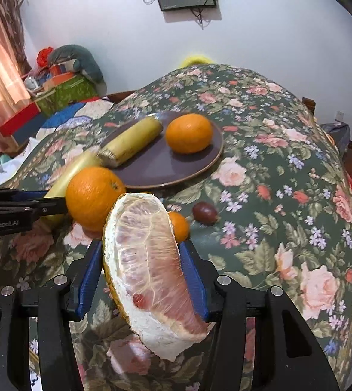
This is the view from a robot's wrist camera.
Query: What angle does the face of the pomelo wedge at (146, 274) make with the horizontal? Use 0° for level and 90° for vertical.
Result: 25°.
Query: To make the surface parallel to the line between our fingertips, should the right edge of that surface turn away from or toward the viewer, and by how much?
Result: Turn it 12° toward the viewer.
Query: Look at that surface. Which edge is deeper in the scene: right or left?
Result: Right.
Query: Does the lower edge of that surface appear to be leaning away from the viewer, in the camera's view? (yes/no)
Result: No.
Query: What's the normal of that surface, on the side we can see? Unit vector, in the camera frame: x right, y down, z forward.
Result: (0.35, -0.66, -0.66)
